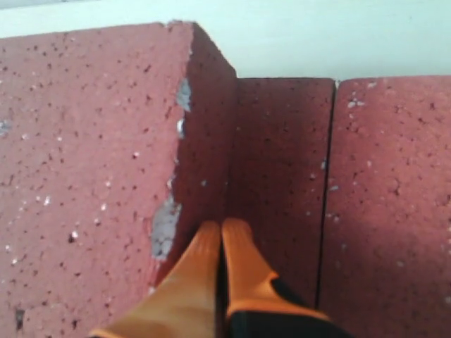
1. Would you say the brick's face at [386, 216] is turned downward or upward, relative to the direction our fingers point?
up
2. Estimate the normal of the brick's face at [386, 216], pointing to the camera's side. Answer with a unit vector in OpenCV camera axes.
x=-0.36, y=-0.12, z=-0.92
